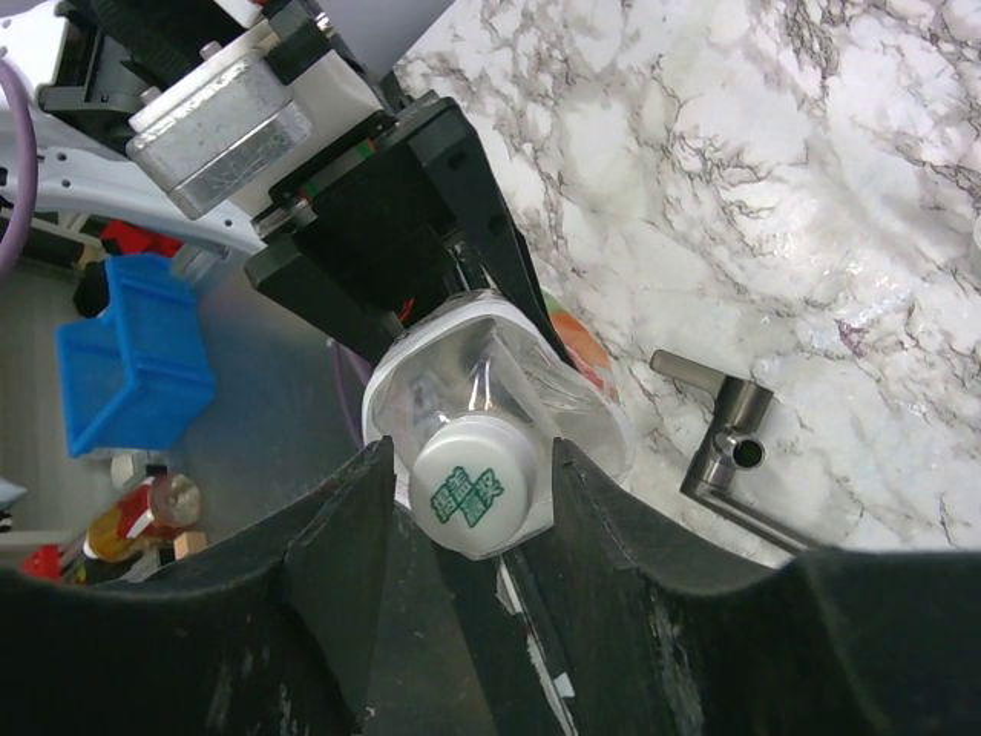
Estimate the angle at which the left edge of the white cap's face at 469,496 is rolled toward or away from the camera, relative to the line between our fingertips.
3° away
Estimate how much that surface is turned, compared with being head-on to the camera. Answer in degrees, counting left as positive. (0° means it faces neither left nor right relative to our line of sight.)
6
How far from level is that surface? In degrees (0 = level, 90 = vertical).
34°
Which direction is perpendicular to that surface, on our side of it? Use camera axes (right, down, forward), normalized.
(-0.08, 0.04, -1.00)
